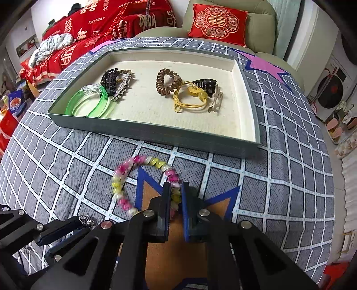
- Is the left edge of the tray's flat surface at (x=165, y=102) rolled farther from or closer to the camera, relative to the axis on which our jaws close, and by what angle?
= Closer by 1 deg.
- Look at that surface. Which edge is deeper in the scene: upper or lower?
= Upper.
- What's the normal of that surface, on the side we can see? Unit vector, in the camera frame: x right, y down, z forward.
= x=0.04, y=-0.51, z=-0.86
